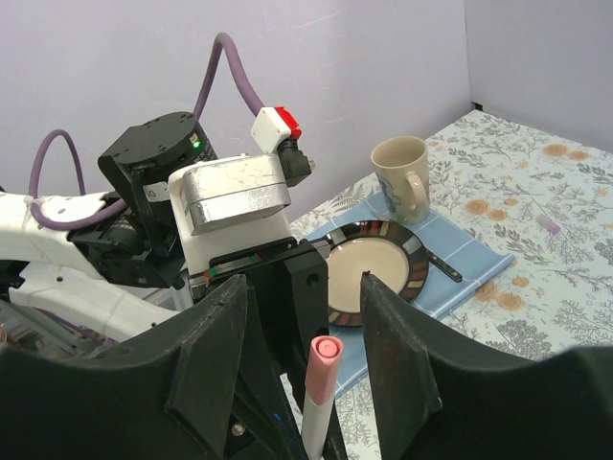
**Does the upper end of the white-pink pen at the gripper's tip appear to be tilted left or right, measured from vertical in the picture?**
Right.

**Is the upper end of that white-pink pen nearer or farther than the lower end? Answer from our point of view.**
Nearer.

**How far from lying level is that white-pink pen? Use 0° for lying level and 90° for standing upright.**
69°.

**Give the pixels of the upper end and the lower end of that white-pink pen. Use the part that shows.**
(x=328, y=336) and (x=309, y=459)

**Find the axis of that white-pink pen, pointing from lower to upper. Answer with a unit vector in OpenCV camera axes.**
x=0.05, y=-0.77, z=-0.63

